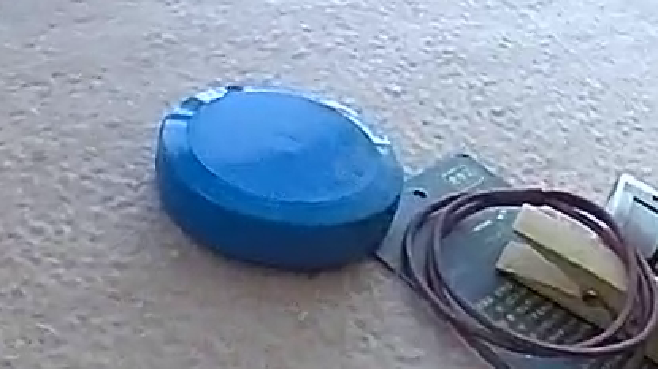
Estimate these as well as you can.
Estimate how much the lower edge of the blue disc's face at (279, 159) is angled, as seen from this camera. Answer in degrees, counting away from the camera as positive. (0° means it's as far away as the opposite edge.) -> -51
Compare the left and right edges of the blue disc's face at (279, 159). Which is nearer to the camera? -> Left.
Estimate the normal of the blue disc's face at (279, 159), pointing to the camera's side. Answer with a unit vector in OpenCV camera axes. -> x=0.21, y=-0.75, z=-0.62
